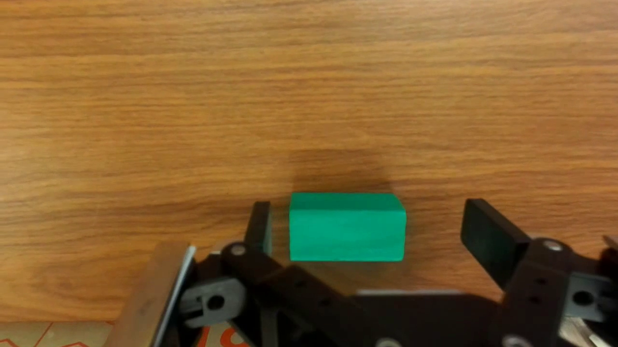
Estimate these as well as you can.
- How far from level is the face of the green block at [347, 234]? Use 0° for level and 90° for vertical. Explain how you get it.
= Normal (right, down, forward): x=-0.03, y=0.17, z=-0.98
Up: x=-0.02, y=0.26, z=-0.97
Result: 5°
